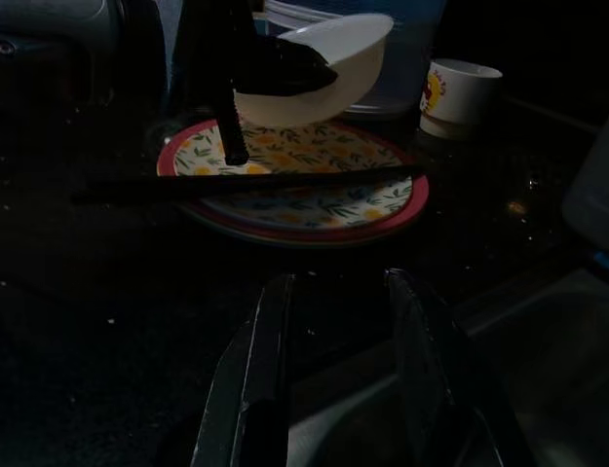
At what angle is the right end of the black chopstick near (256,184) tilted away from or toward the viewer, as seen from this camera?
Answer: 22° away.
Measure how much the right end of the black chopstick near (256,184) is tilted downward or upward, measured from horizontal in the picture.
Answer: 4° up.
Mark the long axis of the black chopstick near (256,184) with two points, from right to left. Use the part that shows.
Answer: (423,172) and (70,198)
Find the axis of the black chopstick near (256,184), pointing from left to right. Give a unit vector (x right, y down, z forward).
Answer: (0.90, -0.13, 0.41)
